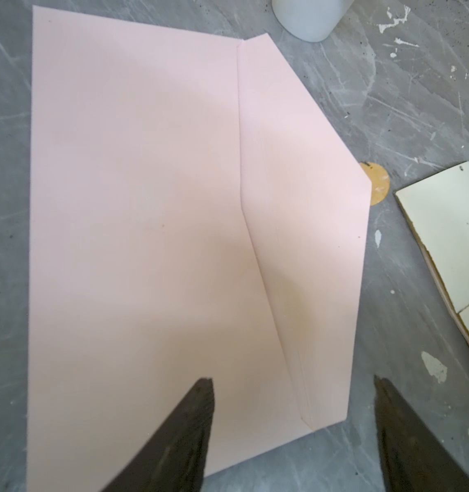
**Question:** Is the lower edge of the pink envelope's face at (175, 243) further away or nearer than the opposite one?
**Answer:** Nearer.

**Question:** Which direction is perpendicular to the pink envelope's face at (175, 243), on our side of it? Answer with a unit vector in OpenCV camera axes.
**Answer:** (0.16, -0.25, -0.96)

